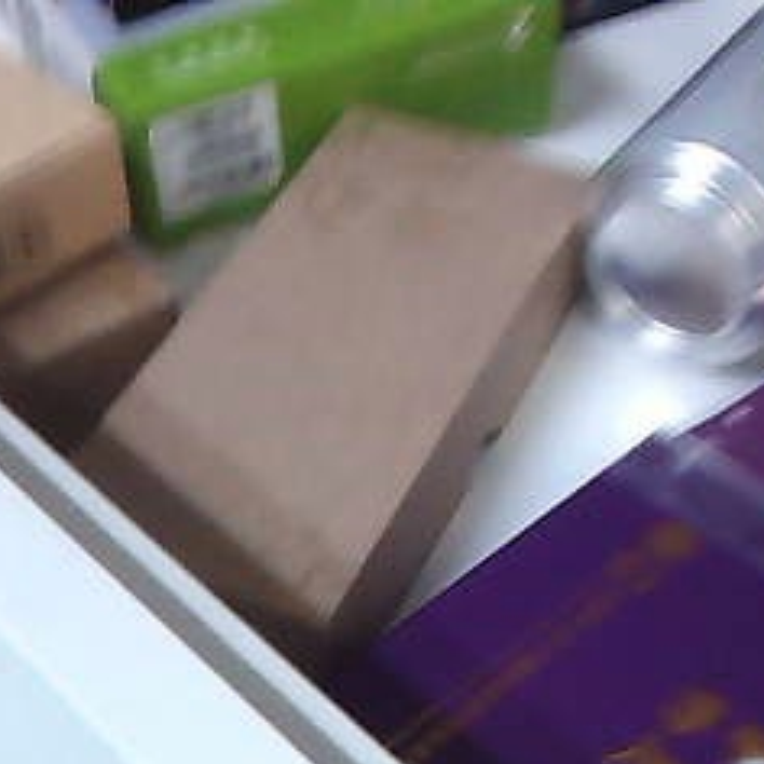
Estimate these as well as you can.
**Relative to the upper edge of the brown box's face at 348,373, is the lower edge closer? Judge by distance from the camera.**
Yes.

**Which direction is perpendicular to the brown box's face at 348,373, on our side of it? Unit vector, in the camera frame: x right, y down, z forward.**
[-0.01, -0.75, -0.66]

